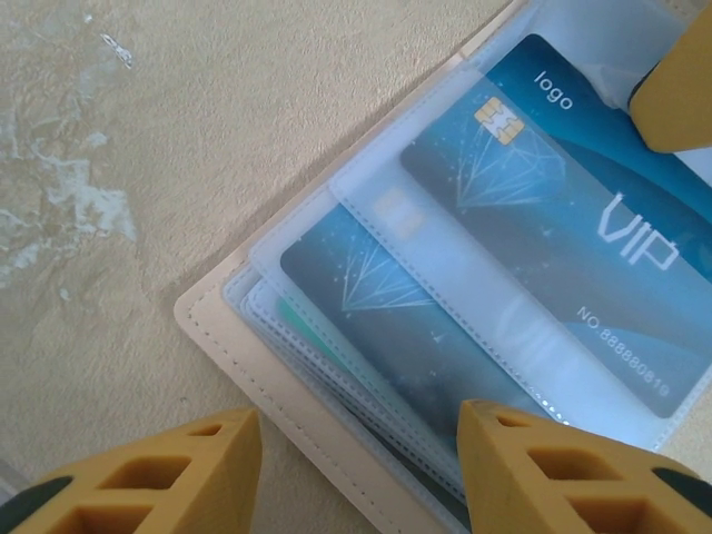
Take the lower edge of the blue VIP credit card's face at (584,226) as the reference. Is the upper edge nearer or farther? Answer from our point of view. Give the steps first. Normal (right, down, forward): (0.07, -0.14, -0.99)
Result: Farther
